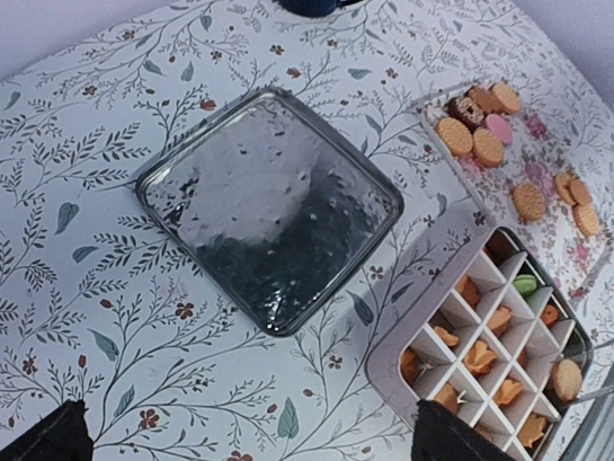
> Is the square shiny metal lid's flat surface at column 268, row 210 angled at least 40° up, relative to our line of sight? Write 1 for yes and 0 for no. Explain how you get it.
Normal (right, down, forward): (0.24, -0.35, -0.90)
Result: 0
